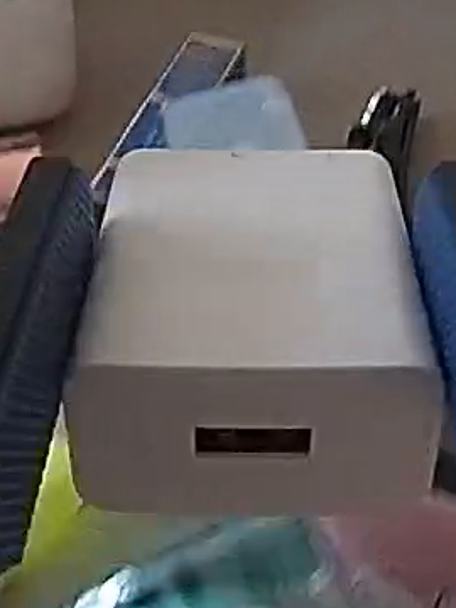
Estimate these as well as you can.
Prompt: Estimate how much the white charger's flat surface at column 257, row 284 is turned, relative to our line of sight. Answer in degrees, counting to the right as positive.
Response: -4

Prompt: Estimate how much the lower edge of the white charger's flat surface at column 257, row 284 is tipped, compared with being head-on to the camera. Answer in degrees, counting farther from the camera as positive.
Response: -50

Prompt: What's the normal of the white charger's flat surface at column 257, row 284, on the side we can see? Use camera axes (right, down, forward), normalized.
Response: (-0.06, -0.76, -0.65)

